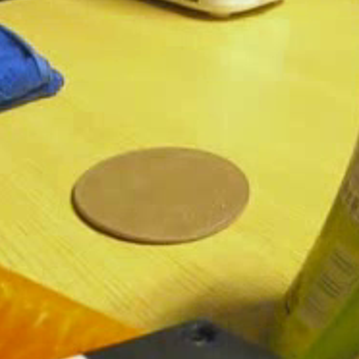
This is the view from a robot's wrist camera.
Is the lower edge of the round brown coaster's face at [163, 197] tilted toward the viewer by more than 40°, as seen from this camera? yep
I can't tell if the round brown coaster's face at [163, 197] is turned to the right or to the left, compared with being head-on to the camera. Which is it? to the right
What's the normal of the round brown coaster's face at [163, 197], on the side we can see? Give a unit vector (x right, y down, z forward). [0.11, -0.85, -0.52]
